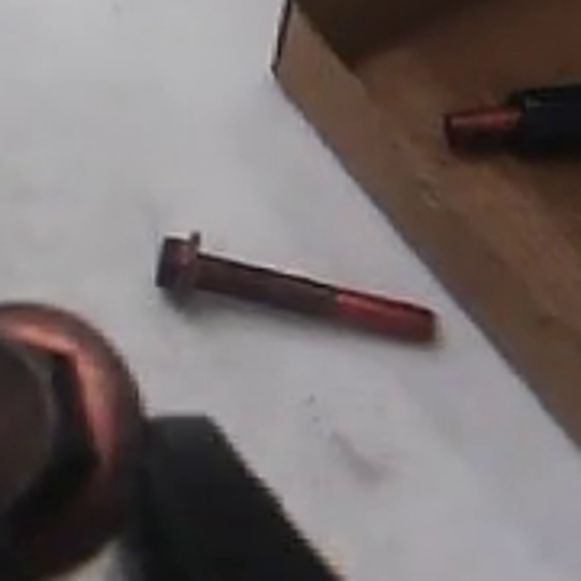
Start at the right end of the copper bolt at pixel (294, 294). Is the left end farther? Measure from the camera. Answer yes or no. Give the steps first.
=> Ends: left (158, 262); right (436, 327)
Axis, right to left (right, down, forward): (-0.97, -0.22, -0.15)
Result: no
